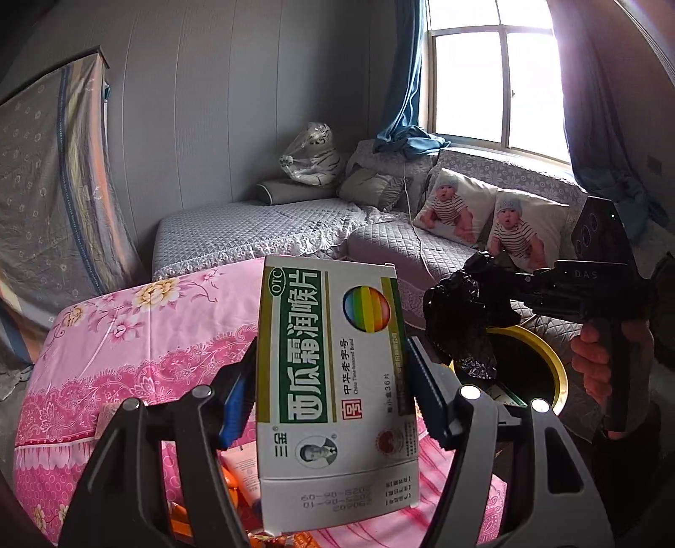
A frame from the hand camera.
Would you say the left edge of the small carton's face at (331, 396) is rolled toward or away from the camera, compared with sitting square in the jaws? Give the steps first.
Normal (right, down, forward): x=0.29, y=-0.50, z=-0.82
Line between the fingertips: x=1.00, y=0.01, z=0.01
Result: Toward.

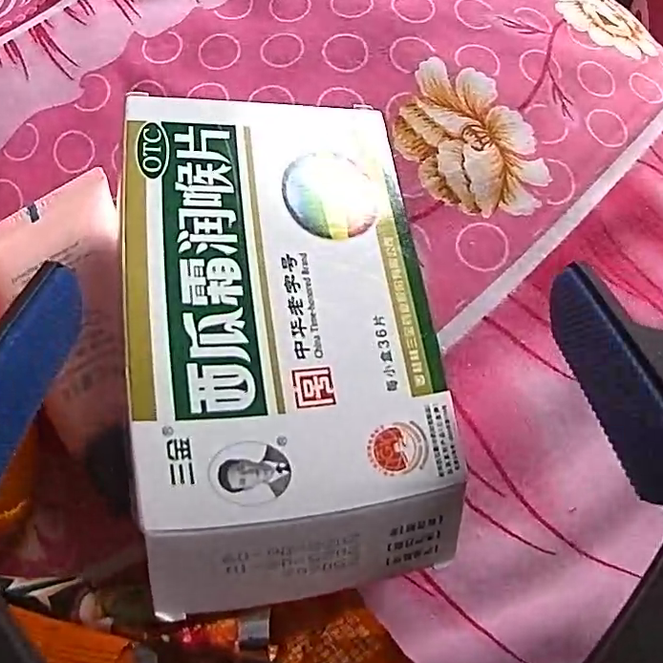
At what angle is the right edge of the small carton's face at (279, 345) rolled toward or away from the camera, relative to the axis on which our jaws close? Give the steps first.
Normal (right, down, forward): x=0.30, y=-0.28, z=-0.91
Line between the fingertips: x=1.00, y=0.00, z=0.04
Result: 16 degrees away.

